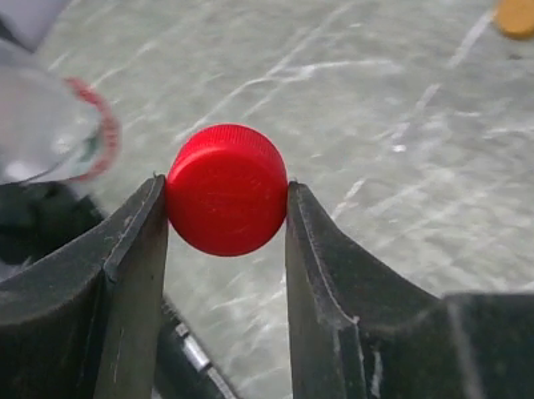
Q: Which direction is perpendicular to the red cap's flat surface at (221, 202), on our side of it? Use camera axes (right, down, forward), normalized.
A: x=0.04, y=0.47, z=-0.88
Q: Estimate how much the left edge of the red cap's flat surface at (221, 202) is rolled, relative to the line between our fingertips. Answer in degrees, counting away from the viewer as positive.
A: -1
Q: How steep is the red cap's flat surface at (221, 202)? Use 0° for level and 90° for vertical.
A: 50°
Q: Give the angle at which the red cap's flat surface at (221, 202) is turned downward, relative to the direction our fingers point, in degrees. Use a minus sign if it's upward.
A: -30
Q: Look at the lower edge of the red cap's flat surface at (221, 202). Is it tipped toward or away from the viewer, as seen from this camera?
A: away
